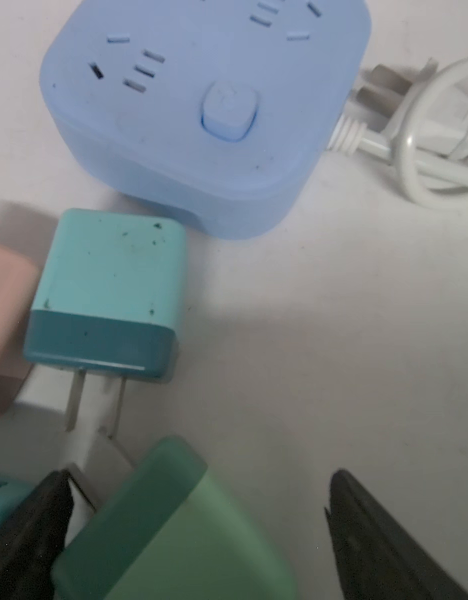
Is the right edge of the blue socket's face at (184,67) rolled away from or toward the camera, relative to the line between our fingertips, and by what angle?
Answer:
1 deg toward.
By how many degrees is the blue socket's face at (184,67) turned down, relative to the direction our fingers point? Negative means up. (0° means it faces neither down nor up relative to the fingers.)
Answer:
-41
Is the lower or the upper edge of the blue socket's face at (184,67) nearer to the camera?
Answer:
Lower.
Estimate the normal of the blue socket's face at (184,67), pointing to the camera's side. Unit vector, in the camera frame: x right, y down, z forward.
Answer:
(0.08, -0.23, -0.97)
